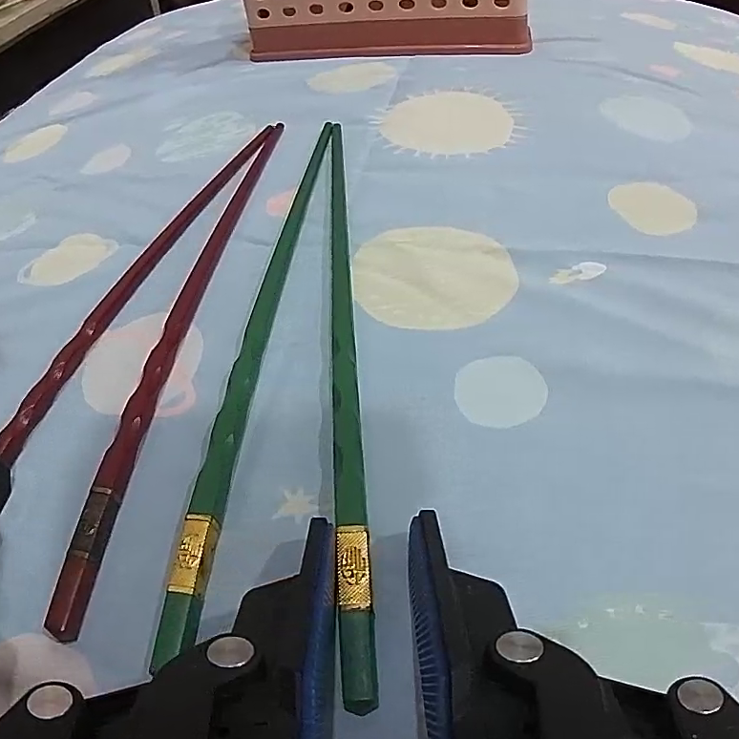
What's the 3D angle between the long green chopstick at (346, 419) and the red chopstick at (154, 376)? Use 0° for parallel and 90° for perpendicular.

10 degrees

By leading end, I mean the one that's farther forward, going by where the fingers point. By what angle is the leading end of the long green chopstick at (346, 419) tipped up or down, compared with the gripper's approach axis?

up by 35 degrees

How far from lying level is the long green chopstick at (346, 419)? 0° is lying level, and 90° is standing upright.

1 degree

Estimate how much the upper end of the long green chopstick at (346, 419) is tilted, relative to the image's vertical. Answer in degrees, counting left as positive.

2

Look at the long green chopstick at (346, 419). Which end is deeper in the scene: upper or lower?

upper

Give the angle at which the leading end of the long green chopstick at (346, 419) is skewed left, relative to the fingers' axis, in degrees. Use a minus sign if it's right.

4

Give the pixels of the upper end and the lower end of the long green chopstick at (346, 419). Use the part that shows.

(336, 123) and (361, 714)

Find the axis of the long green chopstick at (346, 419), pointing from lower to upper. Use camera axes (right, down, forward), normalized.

(-0.06, -0.74, 0.67)

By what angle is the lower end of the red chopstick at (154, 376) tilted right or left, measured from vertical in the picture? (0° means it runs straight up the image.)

left by 23 degrees

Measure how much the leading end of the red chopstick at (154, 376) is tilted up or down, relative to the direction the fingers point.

up by 37 degrees

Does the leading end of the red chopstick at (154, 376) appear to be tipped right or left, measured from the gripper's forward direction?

right

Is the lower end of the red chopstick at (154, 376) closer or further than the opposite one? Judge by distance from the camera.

closer

